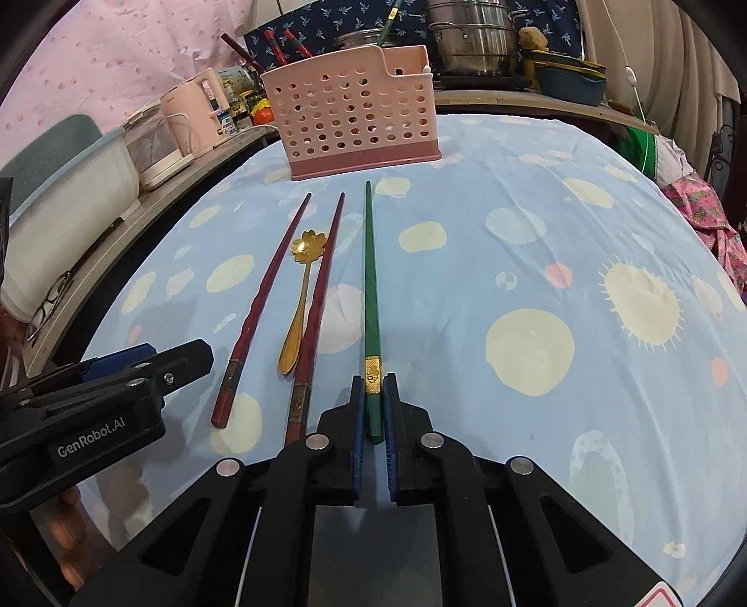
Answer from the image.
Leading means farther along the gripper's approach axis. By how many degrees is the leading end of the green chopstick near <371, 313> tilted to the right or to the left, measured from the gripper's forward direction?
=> 2° to the left
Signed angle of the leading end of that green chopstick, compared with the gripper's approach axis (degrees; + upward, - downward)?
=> 33
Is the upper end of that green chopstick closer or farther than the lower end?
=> Farther
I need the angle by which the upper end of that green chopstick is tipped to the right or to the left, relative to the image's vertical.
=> 2° to the left
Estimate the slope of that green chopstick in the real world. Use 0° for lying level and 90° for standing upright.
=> 1°
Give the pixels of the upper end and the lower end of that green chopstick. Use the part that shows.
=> <368, 180> and <375, 445>
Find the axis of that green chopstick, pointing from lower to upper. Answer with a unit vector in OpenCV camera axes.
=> [-0.02, -0.72, 0.70]
